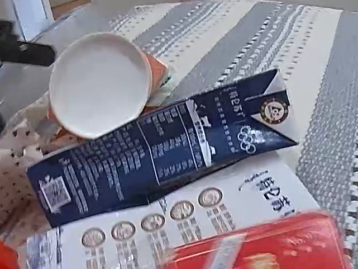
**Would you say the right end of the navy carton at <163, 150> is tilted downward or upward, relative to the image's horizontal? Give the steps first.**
Ends: right <291, 104>; left <41, 211>
Result: upward

